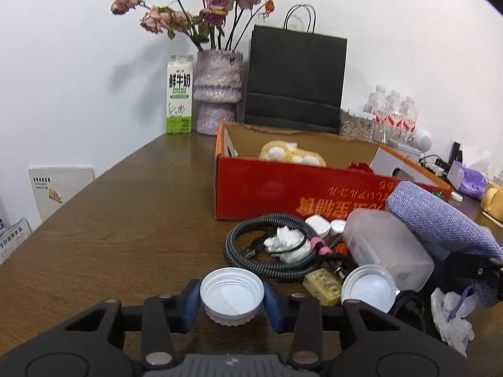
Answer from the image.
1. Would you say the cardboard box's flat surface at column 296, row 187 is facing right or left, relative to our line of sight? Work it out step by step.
Normal (right, down, forward): (0.07, 0.45, -0.89)
Result: Right
